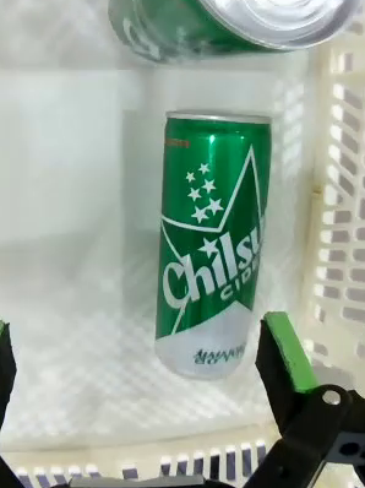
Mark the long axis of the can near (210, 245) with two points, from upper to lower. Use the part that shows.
(220, 112) and (196, 378)
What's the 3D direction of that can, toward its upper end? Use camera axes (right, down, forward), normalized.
x=0.06, y=-0.94, z=-0.35
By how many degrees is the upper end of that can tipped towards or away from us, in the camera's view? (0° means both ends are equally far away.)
22 degrees towards
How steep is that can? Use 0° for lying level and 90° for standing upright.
1 degree
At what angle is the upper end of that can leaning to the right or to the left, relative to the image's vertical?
5 degrees right
